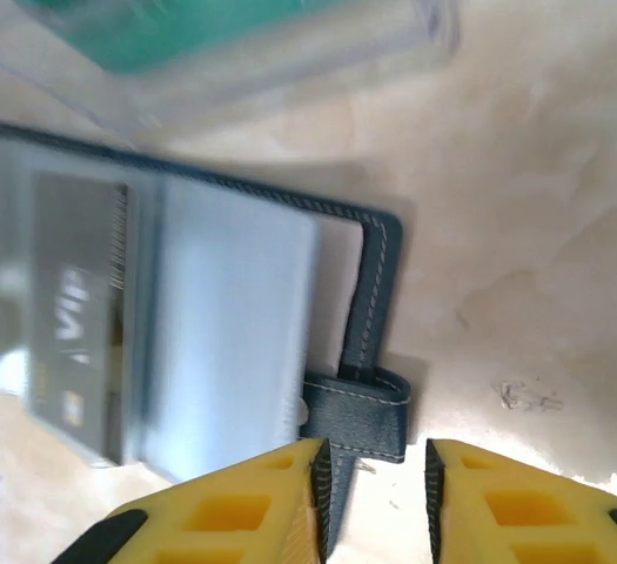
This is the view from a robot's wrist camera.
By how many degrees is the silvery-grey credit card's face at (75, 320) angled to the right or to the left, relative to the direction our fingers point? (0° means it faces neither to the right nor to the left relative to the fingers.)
26 degrees to the left

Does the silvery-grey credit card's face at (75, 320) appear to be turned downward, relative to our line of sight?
yes

